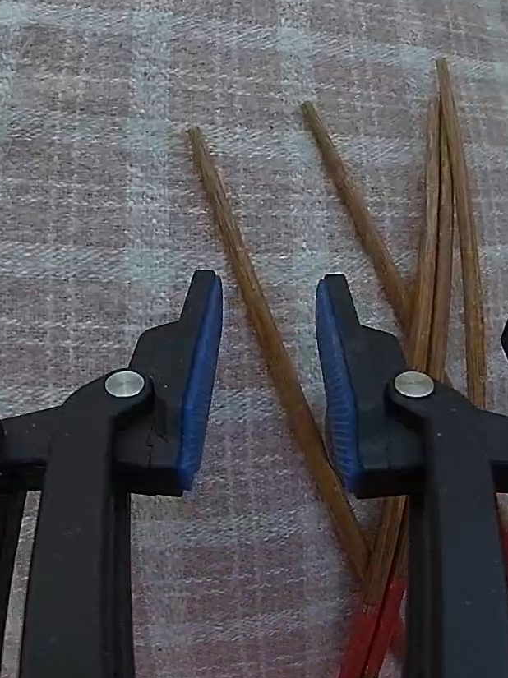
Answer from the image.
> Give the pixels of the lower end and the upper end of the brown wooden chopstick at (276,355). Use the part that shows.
(367,576) and (192,127)
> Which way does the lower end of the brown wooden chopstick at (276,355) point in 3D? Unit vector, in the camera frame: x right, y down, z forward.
(0.35, 0.93, 0.13)
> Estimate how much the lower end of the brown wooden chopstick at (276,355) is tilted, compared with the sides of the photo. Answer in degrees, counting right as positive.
21
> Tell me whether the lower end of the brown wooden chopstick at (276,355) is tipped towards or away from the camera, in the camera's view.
Away
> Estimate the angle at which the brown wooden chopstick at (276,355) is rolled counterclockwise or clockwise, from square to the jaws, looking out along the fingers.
Counterclockwise by 23°
